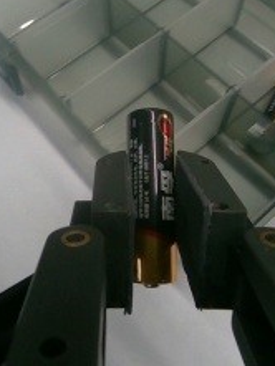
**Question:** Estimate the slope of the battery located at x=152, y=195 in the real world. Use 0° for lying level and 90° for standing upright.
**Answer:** 6°

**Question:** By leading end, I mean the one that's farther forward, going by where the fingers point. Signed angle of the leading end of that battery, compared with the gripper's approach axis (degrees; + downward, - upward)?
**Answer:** -56

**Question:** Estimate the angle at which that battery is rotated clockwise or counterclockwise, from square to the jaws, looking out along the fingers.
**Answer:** 2° counterclockwise

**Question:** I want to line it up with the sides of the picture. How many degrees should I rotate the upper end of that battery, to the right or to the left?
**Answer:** turn it 3° to the right

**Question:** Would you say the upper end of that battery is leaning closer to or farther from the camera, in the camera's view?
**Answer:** farther from the camera

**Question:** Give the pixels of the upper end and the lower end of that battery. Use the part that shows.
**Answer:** x=148, y=108 and x=157, y=285

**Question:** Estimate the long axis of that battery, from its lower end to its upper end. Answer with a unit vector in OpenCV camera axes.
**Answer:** x=-0.04, y=-0.97, z=0.23

